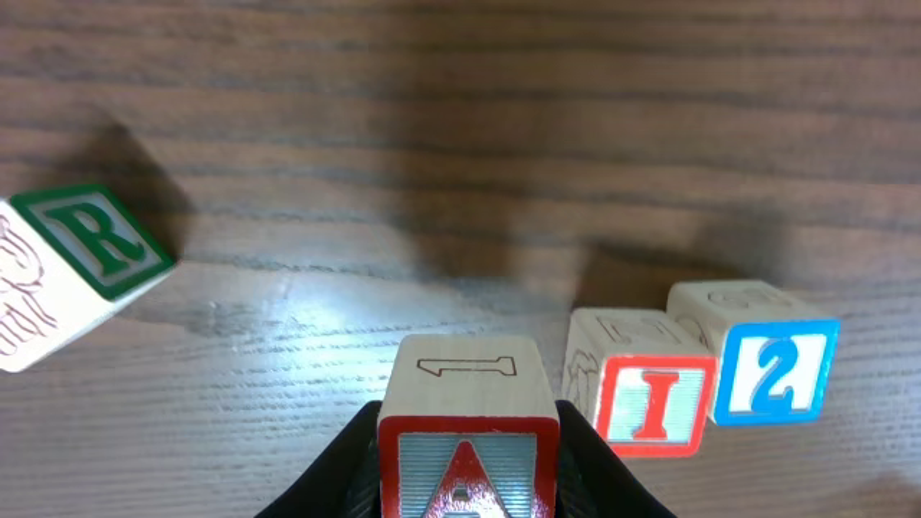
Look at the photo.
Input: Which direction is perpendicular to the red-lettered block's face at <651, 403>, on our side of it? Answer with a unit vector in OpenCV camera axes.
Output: [0.05, 0.26, -0.96]
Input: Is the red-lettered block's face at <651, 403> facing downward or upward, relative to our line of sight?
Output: downward
